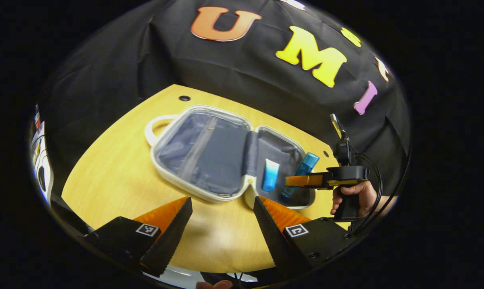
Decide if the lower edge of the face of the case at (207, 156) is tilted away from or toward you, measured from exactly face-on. toward
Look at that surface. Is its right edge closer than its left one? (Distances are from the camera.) no
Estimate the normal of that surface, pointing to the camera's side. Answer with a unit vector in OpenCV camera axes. x=0.46, y=-0.61, z=-0.64
